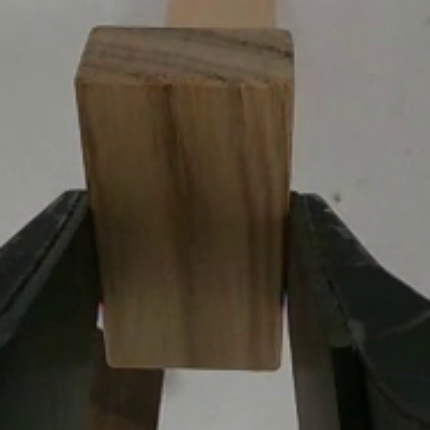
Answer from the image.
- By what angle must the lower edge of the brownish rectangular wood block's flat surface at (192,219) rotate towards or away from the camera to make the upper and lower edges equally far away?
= turn it towards the camera by 41 degrees
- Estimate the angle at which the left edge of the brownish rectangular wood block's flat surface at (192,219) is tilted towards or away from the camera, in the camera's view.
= away by 4 degrees
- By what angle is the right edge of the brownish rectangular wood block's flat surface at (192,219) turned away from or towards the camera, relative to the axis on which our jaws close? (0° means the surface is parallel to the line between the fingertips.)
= towards by 1 degree
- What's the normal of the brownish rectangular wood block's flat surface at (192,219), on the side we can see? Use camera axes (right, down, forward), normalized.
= [-0.03, 0.65, -0.76]
